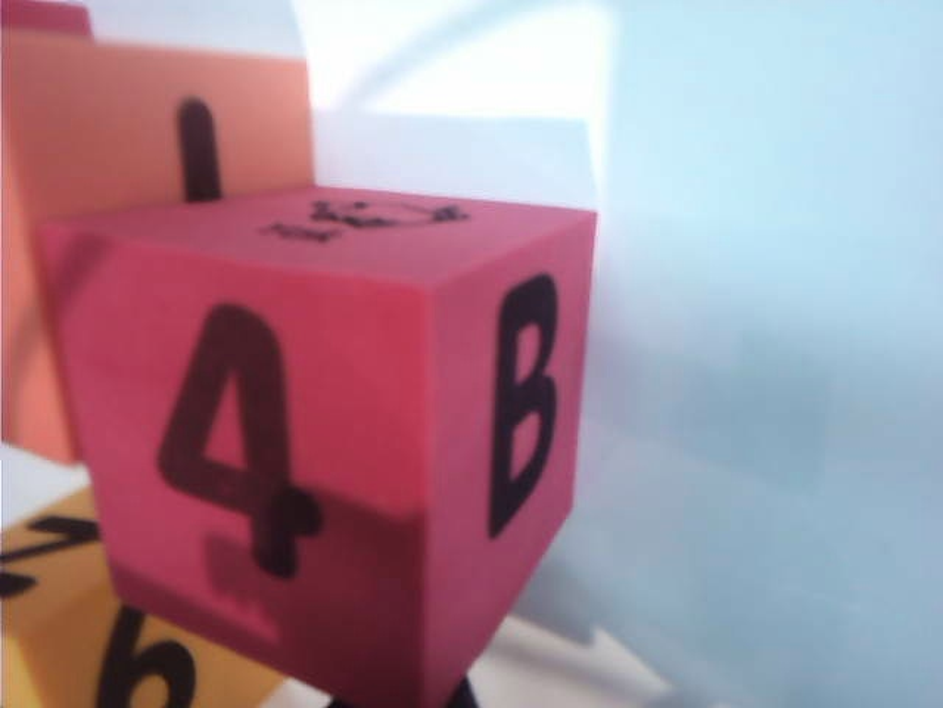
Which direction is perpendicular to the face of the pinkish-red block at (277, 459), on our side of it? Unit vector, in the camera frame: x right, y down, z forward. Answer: (-0.41, 0.29, -0.87)
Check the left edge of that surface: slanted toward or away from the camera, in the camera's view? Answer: Away from the camera.
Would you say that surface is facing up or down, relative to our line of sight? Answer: Down.
